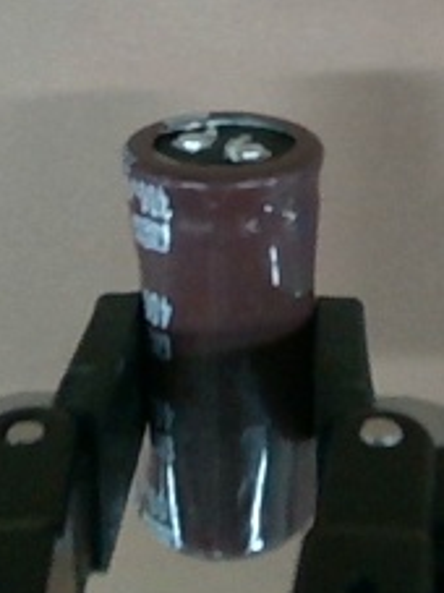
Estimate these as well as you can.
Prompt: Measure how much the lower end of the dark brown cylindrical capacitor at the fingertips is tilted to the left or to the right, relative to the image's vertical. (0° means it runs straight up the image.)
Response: 0°

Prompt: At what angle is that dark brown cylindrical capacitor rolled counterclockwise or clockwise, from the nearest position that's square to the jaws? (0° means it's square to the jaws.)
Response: clockwise by 2°

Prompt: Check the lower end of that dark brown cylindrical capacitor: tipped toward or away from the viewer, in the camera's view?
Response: away from the viewer

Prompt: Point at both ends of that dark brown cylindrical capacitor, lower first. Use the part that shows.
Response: (227,557) and (225,113)

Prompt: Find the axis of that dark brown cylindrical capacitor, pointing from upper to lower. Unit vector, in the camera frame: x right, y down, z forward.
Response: (0.01, 0.90, 0.45)

